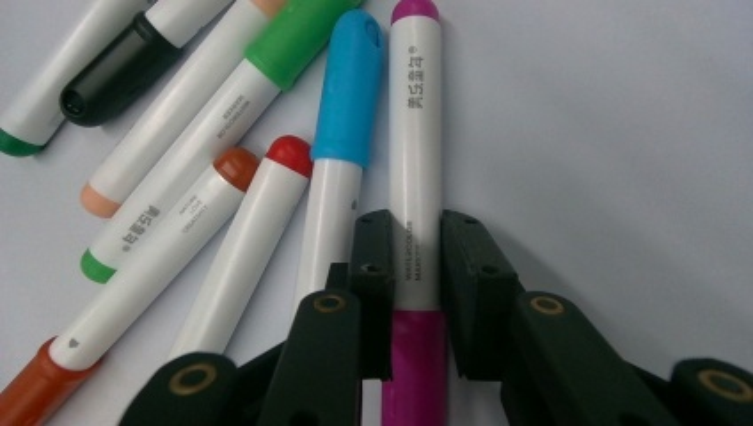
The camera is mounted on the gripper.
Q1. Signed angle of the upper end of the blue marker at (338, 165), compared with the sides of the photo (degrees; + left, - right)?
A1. -10

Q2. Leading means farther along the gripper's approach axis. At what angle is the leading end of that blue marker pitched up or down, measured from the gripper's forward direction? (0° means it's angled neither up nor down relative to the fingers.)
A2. Up by 68°.

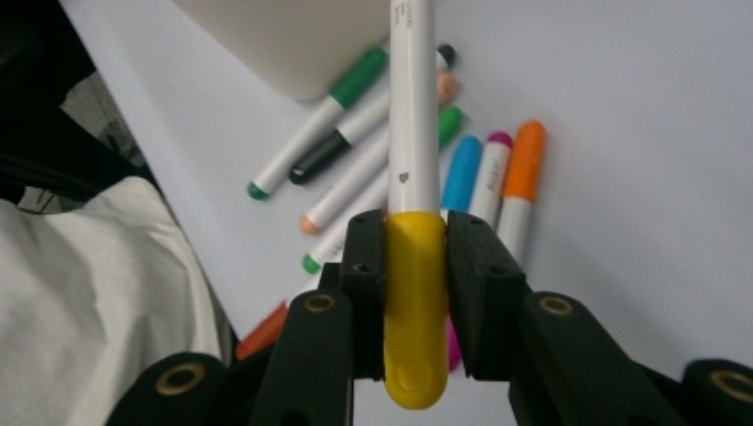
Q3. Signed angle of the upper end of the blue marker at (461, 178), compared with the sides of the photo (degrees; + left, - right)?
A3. -15

